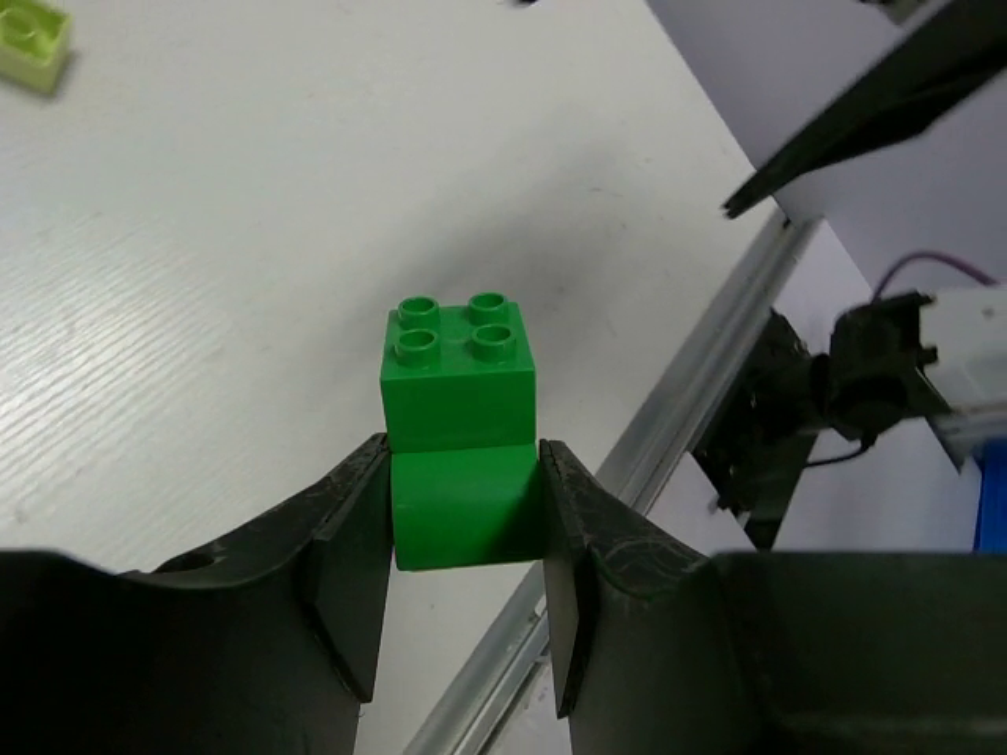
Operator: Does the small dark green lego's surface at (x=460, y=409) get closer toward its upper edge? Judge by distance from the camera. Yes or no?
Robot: Yes
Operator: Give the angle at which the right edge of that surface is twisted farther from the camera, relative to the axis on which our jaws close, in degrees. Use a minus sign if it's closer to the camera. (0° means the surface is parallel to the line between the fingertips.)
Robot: 5
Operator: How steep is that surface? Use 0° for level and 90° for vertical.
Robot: 51°
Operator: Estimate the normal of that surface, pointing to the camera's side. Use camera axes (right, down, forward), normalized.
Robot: (0.10, 0.48, -0.87)
